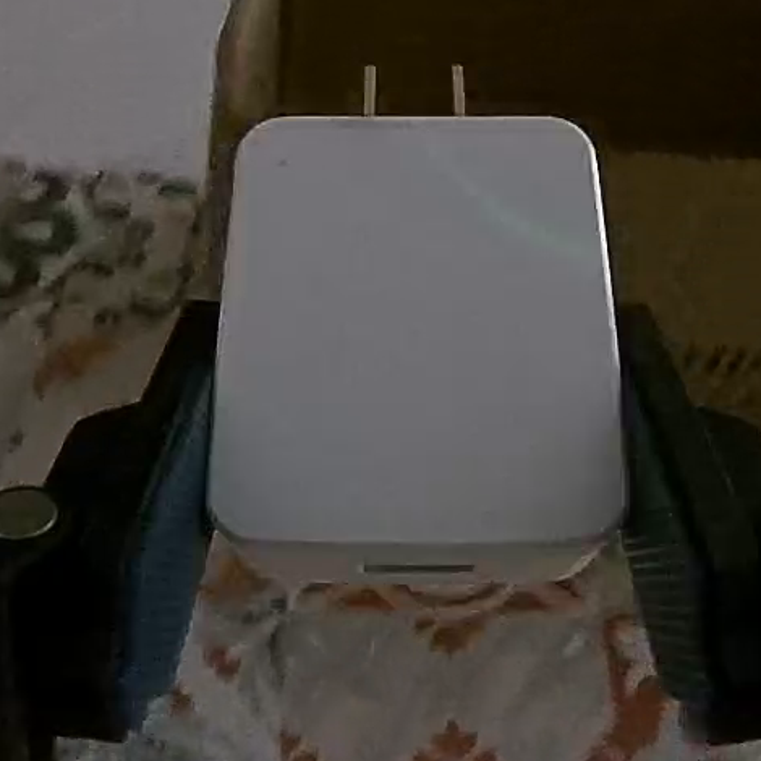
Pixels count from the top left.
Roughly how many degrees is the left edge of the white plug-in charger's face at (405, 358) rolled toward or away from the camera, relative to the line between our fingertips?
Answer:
Away from the camera by 2°
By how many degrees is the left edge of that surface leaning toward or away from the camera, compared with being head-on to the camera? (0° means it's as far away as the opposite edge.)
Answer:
Away from the camera by 1°
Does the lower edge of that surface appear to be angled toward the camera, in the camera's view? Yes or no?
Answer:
Yes
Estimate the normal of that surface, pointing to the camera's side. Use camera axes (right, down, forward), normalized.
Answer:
(-0.04, -0.34, -0.94)
